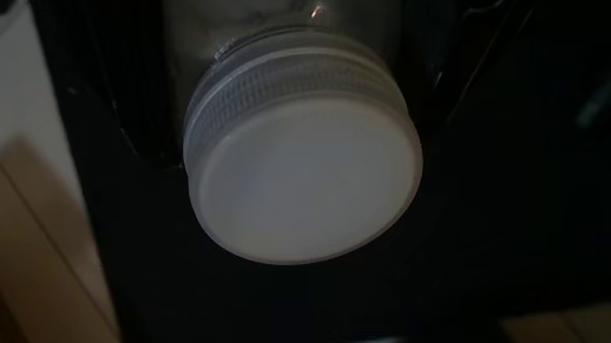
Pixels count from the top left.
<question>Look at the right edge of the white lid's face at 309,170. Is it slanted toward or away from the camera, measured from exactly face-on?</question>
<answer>Away</answer>
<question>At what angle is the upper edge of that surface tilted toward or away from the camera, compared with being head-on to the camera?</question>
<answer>37 degrees toward</answer>
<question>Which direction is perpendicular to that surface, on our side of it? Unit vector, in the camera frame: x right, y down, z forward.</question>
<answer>[0.15, 0.60, -0.79]</answer>
